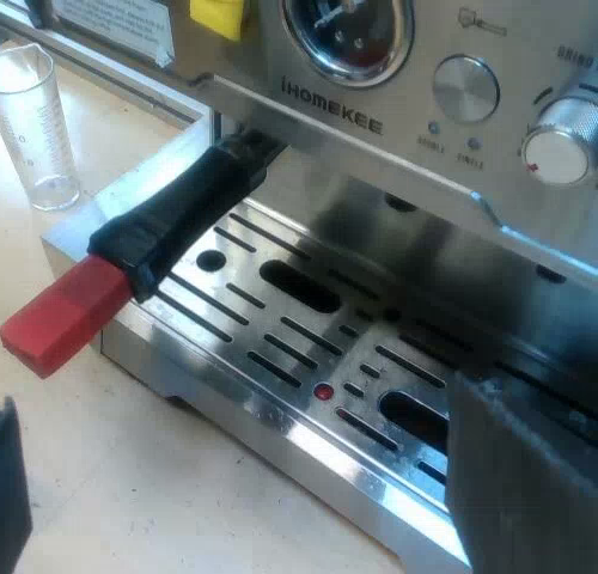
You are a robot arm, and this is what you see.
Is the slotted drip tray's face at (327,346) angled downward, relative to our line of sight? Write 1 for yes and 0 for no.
0
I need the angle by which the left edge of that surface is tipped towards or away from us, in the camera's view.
3 degrees towards
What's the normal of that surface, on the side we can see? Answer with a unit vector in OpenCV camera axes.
[0.01, -0.64, -0.76]
